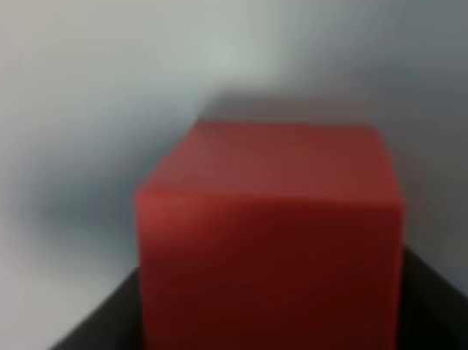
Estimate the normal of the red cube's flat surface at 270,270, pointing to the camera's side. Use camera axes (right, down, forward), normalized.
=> [-0.10, 0.26, -0.96]
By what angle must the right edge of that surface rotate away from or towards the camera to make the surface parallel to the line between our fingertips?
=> turn it away from the camera by 6 deg
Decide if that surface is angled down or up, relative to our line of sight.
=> down
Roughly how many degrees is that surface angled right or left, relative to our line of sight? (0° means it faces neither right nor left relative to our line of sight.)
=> left by 2 deg
